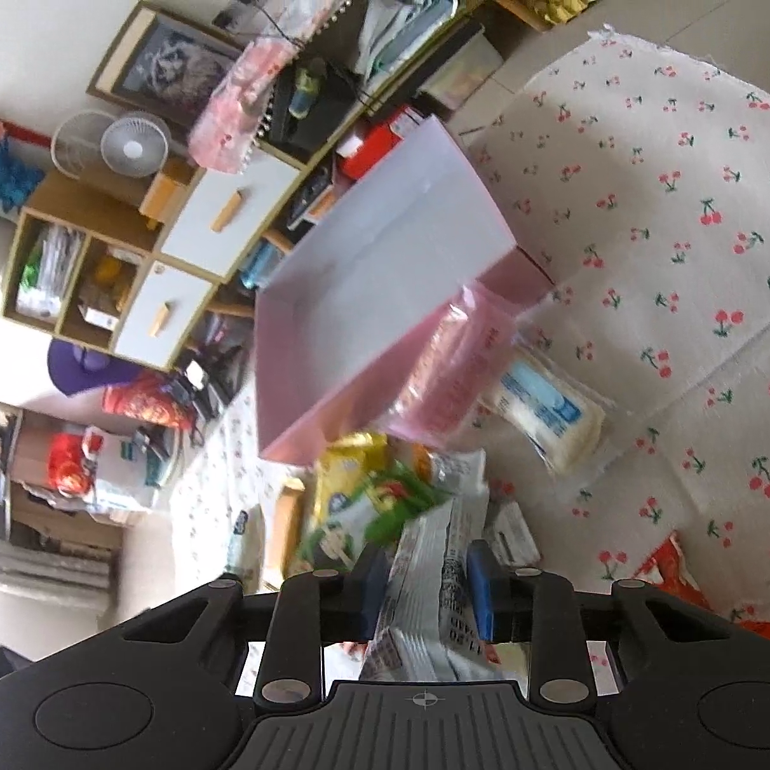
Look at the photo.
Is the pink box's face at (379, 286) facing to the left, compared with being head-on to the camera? Yes.
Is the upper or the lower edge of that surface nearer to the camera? Lower.
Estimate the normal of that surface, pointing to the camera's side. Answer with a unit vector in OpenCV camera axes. x=-0.70, y=-0.28, z=-0.66
